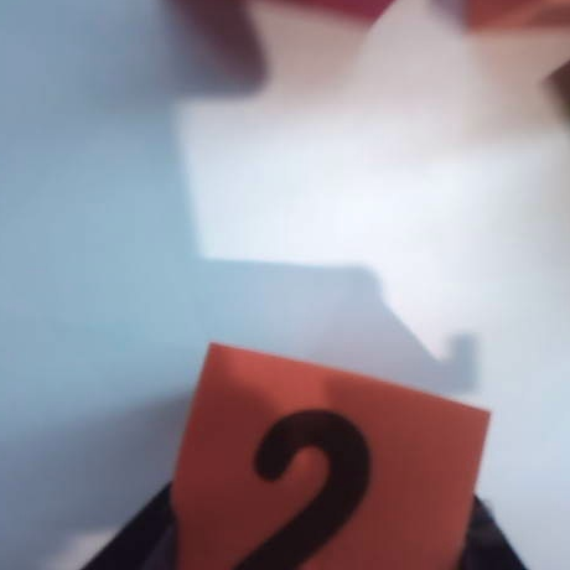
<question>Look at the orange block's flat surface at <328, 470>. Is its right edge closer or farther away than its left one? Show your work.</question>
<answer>Normal (right, down, forward): (-0.26, -0.25, -0.93)
Result: closer</answer>
